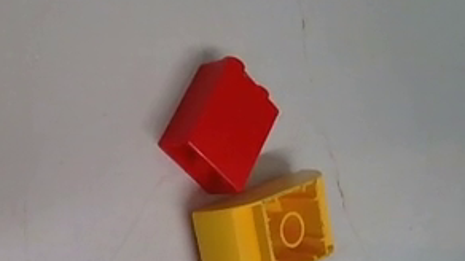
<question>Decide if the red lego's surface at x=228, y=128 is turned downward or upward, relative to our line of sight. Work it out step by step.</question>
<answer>Normal (right, down, forward): (0.72, -0.10, -0.69)
Result: upward</answer>
